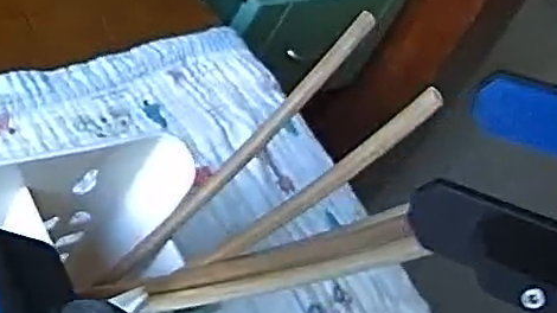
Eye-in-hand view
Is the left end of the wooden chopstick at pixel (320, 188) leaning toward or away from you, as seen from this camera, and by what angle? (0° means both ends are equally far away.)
26° away
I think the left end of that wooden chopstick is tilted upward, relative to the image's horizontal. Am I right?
no
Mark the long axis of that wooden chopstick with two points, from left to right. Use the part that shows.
(192, 272) and (440, 94)
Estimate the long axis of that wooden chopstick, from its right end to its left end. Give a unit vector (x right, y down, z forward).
[-0.74, 0.51, 0.44]
